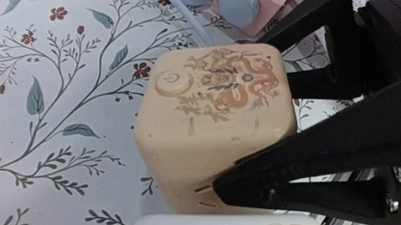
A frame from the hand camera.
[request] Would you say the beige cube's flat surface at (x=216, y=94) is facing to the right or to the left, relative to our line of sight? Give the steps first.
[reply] Normal (right, down, forward): x=-0.14, y=-0.70, z=-0.70
Result: left
